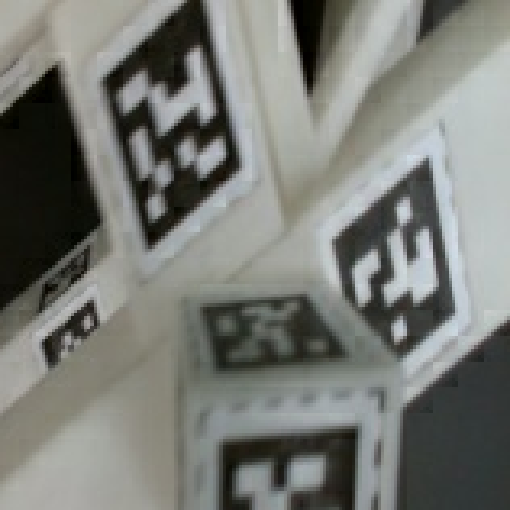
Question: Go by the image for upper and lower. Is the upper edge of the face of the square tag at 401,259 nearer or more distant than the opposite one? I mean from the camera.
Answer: Nearer.

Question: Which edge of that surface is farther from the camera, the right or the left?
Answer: Right.

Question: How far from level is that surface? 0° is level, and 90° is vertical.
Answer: 1 degree.

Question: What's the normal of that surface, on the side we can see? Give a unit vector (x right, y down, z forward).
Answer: x=0.23, y=0.20, z=-0.95

